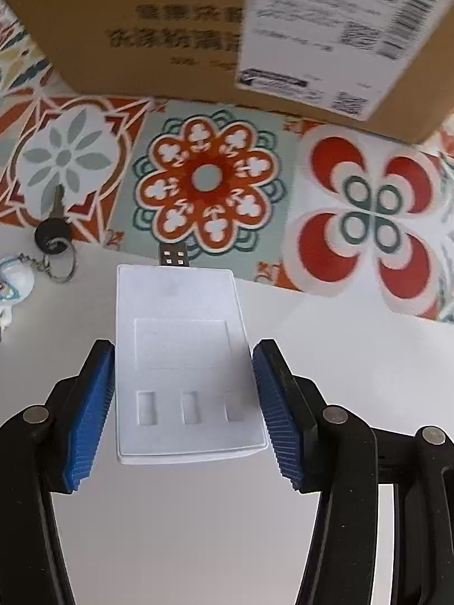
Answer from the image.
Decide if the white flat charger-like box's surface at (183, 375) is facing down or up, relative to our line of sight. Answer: up
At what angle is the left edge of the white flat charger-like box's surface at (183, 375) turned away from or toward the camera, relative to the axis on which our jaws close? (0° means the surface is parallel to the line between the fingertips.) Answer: toward by 7 deg
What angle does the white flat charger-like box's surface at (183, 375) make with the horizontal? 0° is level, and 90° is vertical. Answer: 29 deg
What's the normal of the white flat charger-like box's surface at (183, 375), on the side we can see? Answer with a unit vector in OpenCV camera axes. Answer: (0.23, -0.50, -0.83)
